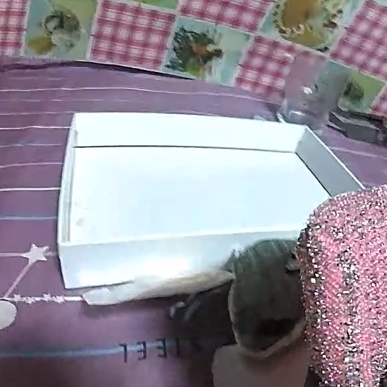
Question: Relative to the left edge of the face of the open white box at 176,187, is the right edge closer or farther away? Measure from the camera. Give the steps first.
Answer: Normal (right, down, forward): x=0.15, y=-0.81, z=-0.56
Result: Farther away.

